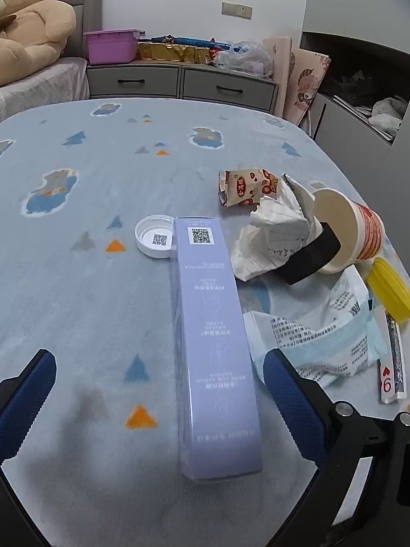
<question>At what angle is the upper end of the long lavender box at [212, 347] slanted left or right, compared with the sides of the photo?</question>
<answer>left by 7 deg</answer>
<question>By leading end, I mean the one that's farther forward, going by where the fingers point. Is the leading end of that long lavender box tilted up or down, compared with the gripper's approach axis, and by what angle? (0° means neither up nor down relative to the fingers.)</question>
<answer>up by 40 deg</answer>
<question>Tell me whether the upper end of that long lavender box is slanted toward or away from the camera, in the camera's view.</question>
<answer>away</answer>
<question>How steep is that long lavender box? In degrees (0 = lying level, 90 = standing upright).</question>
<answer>1 deg</answer>
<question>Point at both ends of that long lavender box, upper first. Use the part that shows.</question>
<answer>[192, 215] and [224, 479]</answer>
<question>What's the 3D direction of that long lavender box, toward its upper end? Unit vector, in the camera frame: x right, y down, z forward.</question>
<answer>x=-0.13, y=-0.79, z=0.60</answer>
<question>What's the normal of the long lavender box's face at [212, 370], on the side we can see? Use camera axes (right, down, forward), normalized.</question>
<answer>x=0.14, y=-0.61, z=-0.78</answer>
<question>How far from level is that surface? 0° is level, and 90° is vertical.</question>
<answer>2 deg</answer>
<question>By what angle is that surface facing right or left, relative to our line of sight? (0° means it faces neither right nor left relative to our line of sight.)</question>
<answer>right by 11 deg</answer>
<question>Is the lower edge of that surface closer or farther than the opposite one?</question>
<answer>closer</answer>
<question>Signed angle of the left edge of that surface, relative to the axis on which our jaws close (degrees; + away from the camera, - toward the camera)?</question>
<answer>1</answer>
